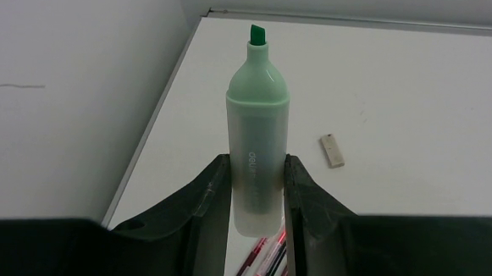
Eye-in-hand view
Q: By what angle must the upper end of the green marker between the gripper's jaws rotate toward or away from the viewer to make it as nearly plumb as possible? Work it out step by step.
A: Ends: upper (257, 25); lower (258, 236)
Axis, lower to upper (right, down, forward): (-0.03, -0.83, -0.55)
Up: (-0.14, -0.53, -0.83)
Result: Turn it toward the viewer by 23°
